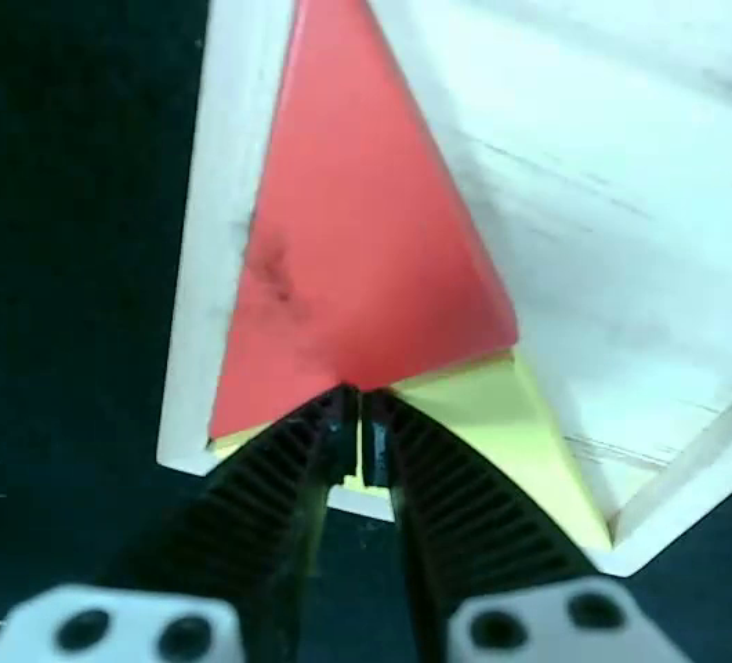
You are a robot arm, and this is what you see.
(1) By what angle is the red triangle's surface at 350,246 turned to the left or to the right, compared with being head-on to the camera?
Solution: Left by 9°.
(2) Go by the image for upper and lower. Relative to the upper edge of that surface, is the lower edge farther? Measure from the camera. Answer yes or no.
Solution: Yes.
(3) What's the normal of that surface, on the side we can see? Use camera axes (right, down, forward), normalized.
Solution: (-0.11, 0.65, -0.76)
